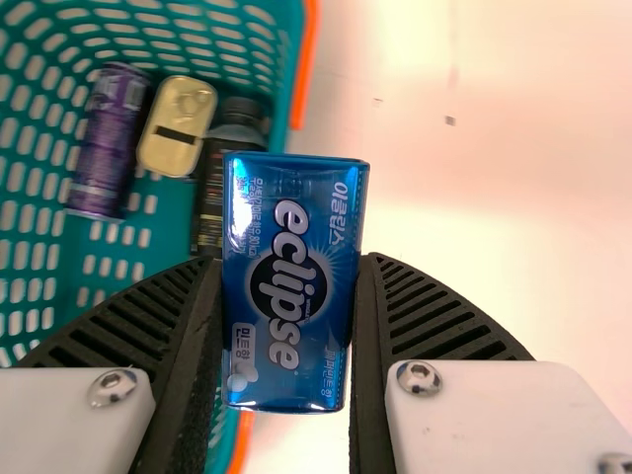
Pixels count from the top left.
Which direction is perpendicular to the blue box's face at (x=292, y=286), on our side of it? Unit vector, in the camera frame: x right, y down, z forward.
[-0.02, 0.20, -0.98]
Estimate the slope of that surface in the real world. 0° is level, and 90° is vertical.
15 degrees.
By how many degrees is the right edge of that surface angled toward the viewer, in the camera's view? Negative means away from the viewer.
4
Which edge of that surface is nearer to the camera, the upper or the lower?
The upper edge.
